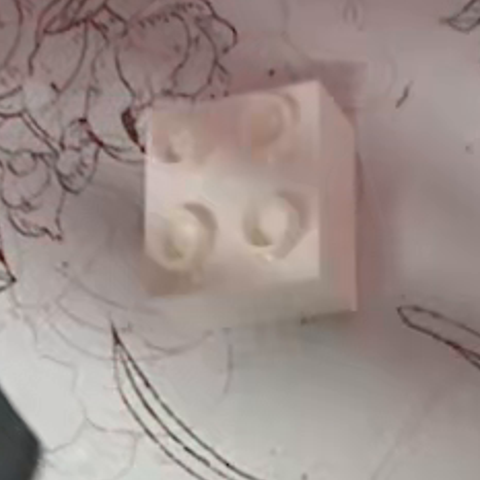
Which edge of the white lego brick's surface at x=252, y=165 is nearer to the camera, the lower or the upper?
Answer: lower
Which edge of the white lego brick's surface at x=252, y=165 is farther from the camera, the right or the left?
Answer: left
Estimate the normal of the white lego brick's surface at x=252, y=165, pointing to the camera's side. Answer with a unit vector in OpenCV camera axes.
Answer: [-0.37, -0.32, -0.87]
